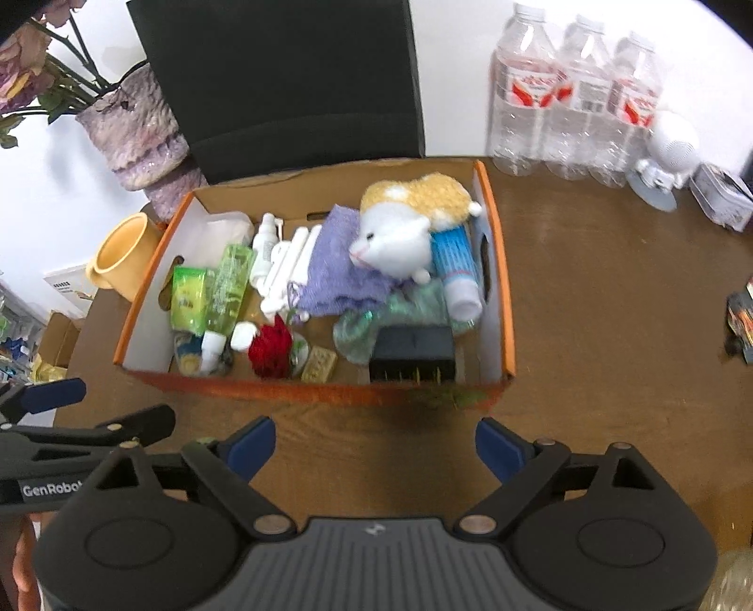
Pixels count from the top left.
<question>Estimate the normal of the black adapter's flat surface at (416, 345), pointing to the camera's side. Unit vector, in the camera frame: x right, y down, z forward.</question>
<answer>x=-0.09, y=-0.92, z=-0.38</answer>
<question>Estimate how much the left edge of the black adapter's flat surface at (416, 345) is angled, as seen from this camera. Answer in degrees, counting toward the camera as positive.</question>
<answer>-4</answer>
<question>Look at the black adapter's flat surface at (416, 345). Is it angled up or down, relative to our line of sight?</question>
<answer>Up</answer>
